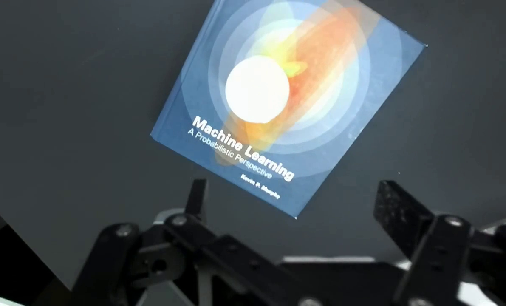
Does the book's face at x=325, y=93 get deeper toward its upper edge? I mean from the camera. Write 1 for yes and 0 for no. 0
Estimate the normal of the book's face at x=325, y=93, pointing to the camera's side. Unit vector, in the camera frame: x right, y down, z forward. (-0.04, 0.34, -0.94)
